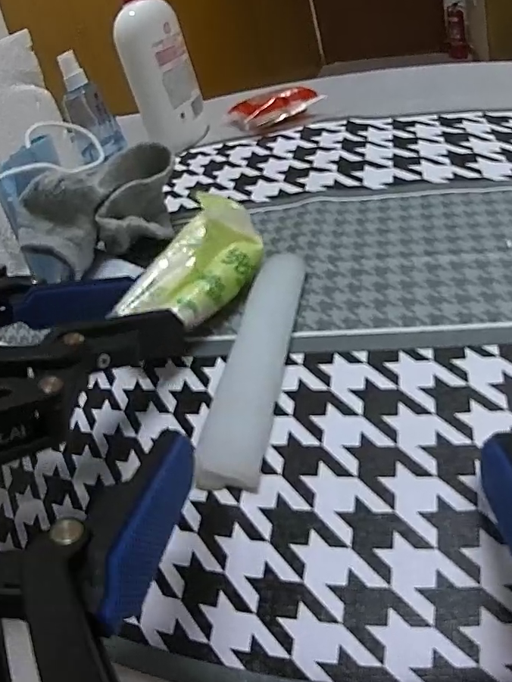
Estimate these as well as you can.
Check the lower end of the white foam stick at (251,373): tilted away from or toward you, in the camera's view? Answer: Toward
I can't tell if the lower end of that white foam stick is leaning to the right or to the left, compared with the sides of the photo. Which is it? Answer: Left
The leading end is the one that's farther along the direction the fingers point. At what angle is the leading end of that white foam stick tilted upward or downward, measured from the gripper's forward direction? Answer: Up by 30°
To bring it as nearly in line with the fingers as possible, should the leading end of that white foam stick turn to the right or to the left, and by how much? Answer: Turn it left by 7°
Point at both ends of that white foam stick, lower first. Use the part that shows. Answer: (219,493) and (287,252)
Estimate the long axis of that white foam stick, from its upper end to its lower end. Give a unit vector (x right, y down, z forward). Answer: [-0.22, 0.73, -0.64]
